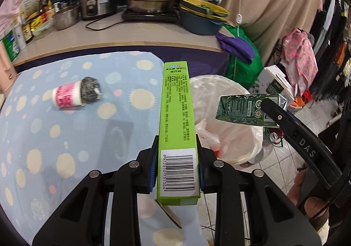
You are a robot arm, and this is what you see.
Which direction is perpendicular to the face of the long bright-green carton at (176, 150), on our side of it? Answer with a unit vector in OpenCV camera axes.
[-0.12, -0.55, -0.82]
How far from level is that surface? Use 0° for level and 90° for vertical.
19 deg.
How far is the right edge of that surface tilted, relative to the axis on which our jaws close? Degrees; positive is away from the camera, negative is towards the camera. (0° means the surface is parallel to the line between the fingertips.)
-8
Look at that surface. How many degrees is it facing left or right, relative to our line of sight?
7 deg left.
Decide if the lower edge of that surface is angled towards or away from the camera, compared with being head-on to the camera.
Towards.
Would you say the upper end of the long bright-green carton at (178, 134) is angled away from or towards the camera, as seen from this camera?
Away.
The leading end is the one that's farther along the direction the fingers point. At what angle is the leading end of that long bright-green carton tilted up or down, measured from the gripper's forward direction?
33 deg up.
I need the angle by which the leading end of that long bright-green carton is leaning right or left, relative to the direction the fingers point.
0 deg.
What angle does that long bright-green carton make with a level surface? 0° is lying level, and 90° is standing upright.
4 deg.
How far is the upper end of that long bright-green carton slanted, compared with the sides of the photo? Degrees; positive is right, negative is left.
-1
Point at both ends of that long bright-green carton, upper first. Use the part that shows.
(176, 61) and (178, 207)
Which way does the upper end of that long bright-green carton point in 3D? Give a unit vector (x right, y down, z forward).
[0.00, -0.83, 0.55]
